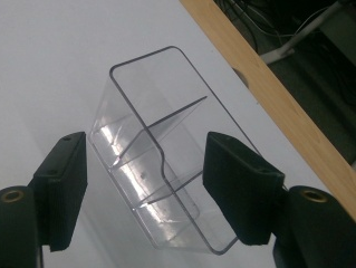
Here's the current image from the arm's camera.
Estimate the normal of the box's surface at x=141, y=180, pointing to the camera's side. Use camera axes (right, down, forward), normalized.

x=-0.70, y=0.42, z=-0.57

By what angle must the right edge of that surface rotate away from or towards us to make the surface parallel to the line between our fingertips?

turn it 55 deg away from us

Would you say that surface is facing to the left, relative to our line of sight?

yes

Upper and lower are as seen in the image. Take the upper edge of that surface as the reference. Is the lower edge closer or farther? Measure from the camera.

farther

